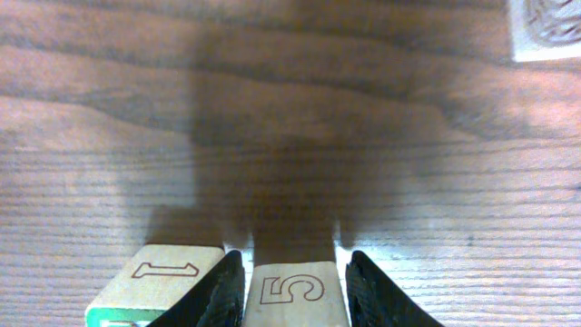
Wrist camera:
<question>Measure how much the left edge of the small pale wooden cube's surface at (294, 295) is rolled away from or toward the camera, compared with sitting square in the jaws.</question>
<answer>Away from the camera by 3 degrees</answer>
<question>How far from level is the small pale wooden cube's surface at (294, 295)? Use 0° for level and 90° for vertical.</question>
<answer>88 degrees</answer>
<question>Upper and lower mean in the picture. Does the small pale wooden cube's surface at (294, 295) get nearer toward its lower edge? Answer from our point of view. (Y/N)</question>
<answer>Y</answer>
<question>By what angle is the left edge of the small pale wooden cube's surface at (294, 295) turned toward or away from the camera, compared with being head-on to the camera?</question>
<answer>Away from the camera by 4 degrees</answer>
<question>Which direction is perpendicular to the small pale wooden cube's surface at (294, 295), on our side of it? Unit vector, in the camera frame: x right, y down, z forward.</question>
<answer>(-0.05, -0.96, -0.29)</answer>
